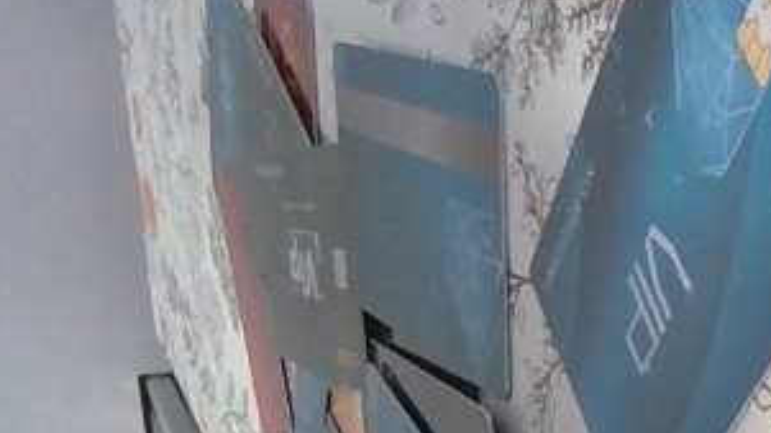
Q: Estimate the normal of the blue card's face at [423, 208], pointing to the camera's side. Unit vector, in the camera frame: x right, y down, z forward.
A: [-0.96, 0.02, -0.28]
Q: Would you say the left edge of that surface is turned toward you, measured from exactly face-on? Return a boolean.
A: False
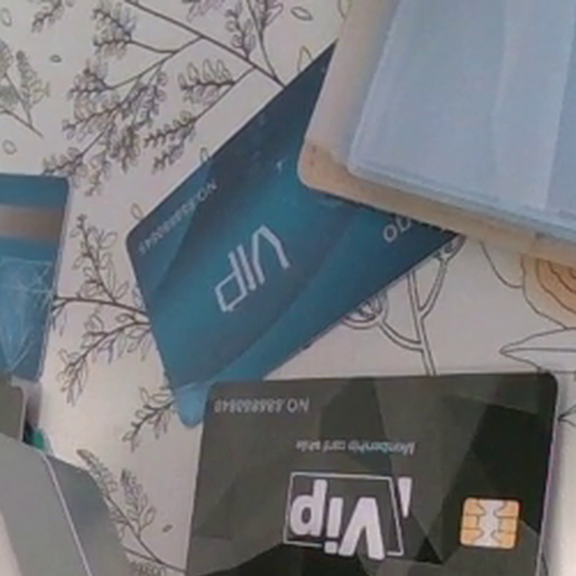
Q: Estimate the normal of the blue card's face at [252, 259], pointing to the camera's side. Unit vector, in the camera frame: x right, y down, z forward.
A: [-0.63, -0.21, -0.75]
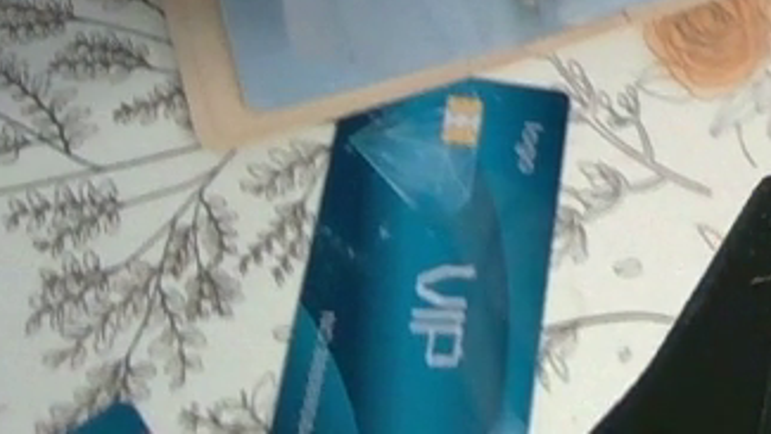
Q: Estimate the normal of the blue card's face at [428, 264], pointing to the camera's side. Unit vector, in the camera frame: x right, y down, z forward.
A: [0.13, -0.04, -0.99]
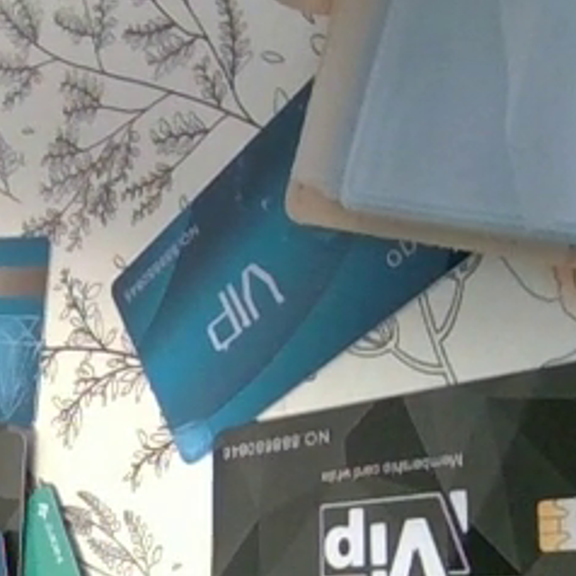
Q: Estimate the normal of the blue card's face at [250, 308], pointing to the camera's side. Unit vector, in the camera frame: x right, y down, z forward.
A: [-0.62, -0.11, -0.78]
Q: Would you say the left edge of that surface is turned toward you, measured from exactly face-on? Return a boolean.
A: False
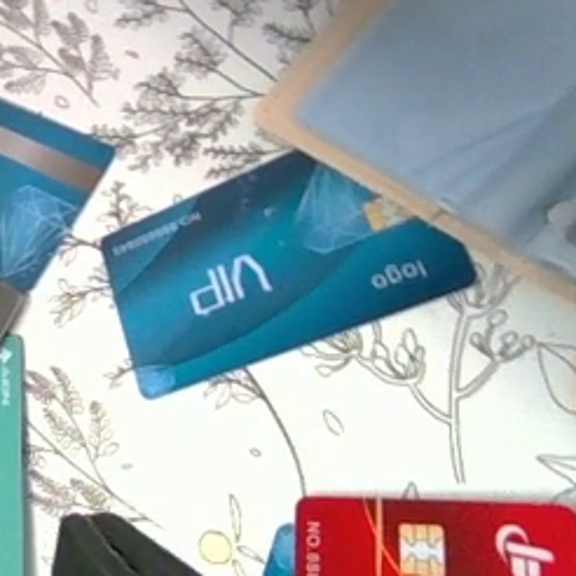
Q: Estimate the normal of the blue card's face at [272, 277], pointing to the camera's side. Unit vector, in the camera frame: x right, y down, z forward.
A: [-0.32, -0.33, -0.89]
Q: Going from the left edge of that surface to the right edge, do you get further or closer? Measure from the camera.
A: Closer.
